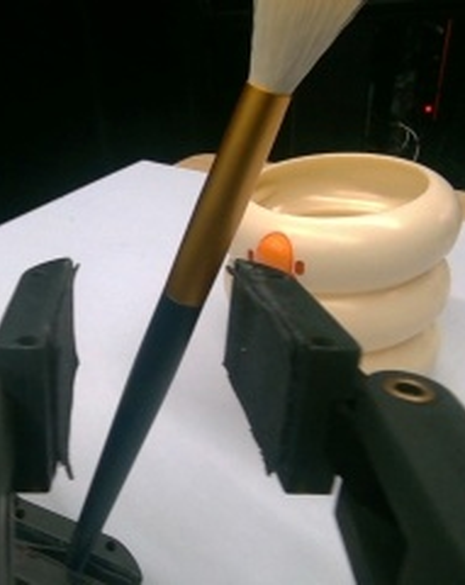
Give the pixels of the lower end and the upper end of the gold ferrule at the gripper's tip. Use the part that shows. (x=182, y=305) and (x=269, y=89)
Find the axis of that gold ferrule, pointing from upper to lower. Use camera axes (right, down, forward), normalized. (-0.36, 0.81, 0.46)
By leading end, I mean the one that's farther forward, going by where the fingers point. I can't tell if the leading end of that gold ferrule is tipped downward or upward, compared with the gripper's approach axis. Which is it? Downward.
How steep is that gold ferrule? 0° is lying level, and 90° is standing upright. 66°.
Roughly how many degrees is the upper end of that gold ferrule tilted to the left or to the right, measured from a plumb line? To the right by 24°.
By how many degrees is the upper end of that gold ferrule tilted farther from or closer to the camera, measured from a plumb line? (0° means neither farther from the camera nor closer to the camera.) Farther from the camera by 1°.
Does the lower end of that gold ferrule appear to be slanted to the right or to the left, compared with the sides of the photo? To the left.
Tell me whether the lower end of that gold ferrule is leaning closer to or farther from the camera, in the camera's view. Farther from the camera.
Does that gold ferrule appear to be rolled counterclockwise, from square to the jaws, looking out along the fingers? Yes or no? No.
